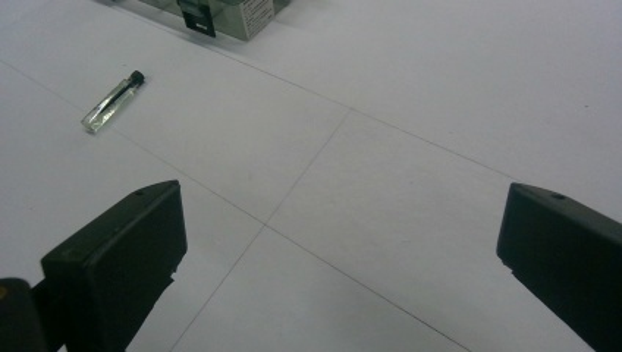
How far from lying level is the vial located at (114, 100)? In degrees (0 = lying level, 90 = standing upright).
3 deg
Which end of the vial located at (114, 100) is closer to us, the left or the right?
The left end
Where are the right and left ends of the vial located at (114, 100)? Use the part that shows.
(141, 73) and (85, 129)
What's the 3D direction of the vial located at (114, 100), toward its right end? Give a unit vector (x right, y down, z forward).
x=0.49, y=-0.79, z=0.37
